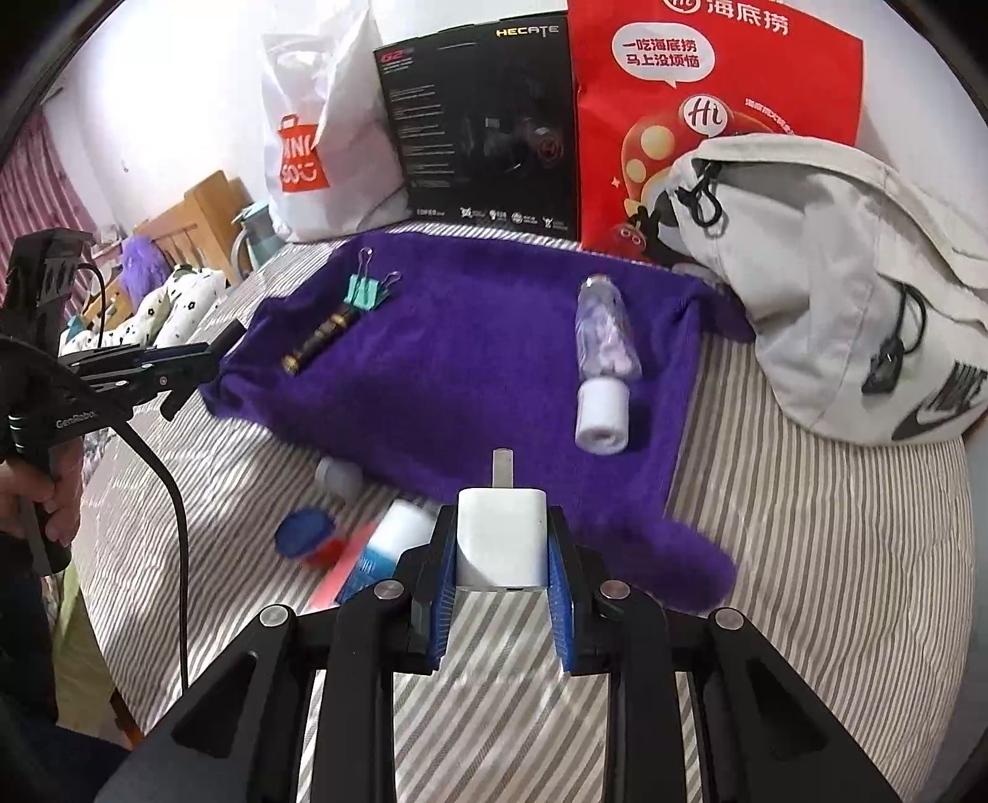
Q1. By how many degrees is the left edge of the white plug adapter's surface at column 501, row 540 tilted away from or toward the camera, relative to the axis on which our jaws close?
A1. away by 2 degrees

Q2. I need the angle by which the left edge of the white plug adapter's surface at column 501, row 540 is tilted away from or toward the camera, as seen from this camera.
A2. away by 2 degrees

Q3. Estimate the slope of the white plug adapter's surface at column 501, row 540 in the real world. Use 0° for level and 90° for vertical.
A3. 11 degrees

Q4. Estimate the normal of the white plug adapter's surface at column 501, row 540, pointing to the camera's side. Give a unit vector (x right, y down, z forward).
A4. [-0.05, -0.47, -0.88]

